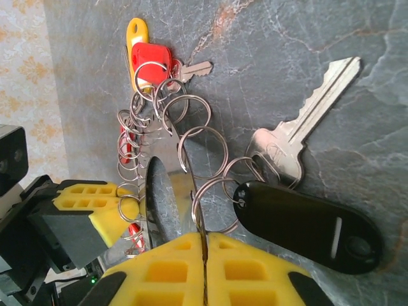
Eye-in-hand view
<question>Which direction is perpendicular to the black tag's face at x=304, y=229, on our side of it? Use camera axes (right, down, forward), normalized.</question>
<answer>(-0.76, 0.16, -0.63)</answer>
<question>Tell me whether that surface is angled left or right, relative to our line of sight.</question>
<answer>left</answer>
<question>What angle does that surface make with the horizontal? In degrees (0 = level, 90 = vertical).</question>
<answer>4 deg</answer>
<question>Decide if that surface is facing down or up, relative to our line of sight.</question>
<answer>down</answer>
